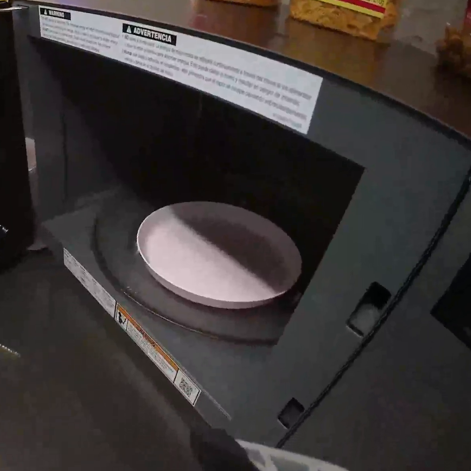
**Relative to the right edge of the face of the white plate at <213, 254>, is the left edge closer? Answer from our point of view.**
Yes.

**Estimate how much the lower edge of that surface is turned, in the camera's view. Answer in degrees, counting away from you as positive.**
-53

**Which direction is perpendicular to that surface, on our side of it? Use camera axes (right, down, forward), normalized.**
(0.24, -0.80, -0.55)

